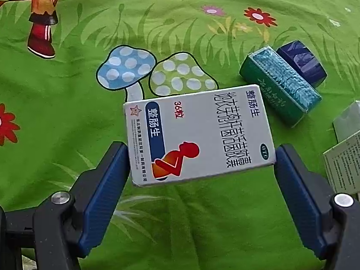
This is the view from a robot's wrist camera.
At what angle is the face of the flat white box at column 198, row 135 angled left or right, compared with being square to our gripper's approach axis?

Right by 4 deg.

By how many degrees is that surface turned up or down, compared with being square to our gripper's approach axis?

Up by 41 deg.

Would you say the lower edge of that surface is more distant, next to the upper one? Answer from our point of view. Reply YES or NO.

NO

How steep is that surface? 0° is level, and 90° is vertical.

14 deg.

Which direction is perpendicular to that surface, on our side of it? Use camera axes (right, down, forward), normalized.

[-0.01, -0.23, -0.97]

